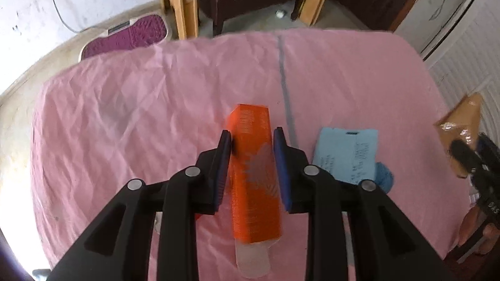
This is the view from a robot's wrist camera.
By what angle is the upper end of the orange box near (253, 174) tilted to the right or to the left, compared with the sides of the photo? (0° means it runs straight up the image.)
4 degrees left.
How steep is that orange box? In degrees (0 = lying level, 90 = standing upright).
2 degrees.
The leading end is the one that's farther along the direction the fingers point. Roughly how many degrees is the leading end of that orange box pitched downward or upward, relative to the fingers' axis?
43 degrees up.
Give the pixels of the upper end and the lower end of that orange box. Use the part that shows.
(249, 103) and (258, 242)
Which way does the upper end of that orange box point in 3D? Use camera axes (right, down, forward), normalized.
x=-0.06, y=-0.96, z=0.28
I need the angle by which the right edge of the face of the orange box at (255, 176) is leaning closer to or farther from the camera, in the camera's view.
13 degrees farther.
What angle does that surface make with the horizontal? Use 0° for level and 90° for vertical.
3 degrees.
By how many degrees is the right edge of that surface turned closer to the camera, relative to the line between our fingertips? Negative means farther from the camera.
-10
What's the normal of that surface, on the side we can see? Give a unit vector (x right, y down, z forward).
x=0.19, y=-0.29, z=-0.94
